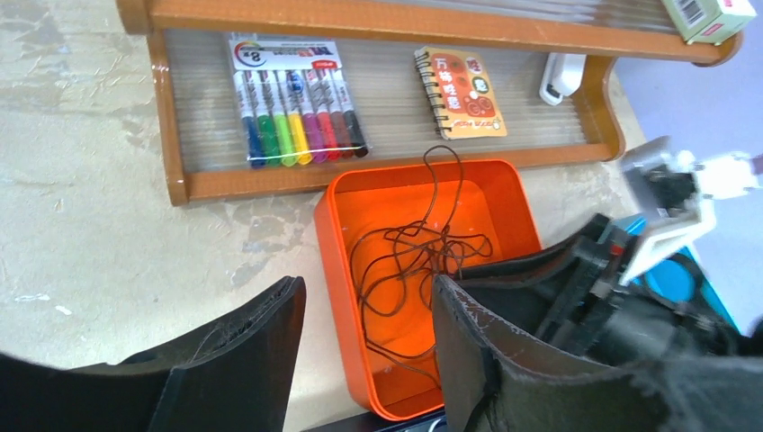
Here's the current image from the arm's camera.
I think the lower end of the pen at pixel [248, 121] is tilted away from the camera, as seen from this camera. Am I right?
No
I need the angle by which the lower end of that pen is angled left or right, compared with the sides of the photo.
12 deg right
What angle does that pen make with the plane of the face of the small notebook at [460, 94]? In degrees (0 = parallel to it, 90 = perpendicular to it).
5 deg
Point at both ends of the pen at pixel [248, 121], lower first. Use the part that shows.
[259, 167] and [238, 72]
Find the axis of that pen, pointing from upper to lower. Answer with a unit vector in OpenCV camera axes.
x=0.29, y=0.91, z=-0.30
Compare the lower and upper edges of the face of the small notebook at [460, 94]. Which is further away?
The upper edge
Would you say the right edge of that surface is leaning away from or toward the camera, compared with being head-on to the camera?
Away from the camera
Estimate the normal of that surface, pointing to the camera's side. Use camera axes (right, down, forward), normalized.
x=0.36, y=-0.31, z=-0.88
